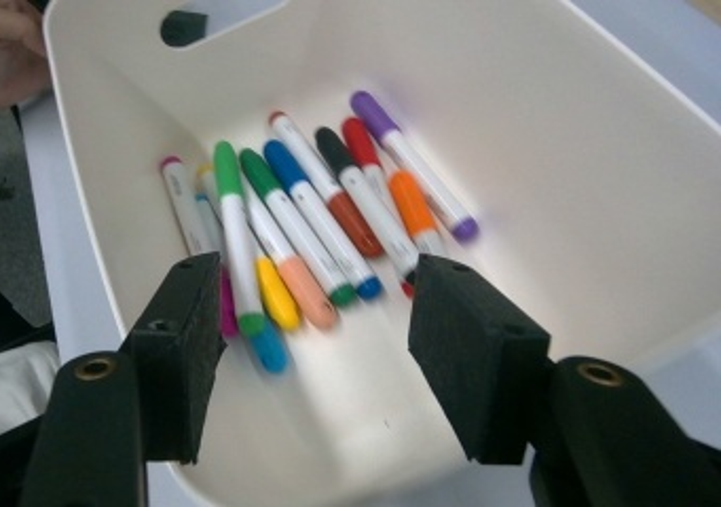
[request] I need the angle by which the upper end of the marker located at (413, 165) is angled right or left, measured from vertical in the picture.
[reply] Left by 40°.
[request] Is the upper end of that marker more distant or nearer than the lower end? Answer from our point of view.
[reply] More distant.
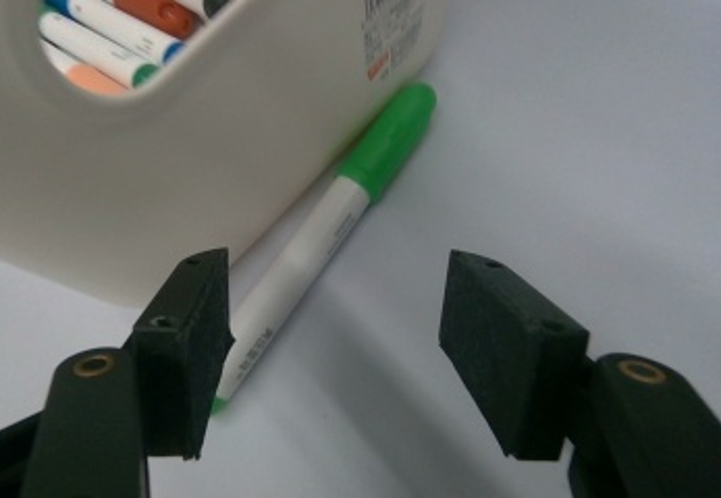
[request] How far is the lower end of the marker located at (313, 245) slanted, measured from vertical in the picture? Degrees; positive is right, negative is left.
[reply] -35
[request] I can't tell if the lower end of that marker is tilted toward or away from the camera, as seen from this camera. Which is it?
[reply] Toward.
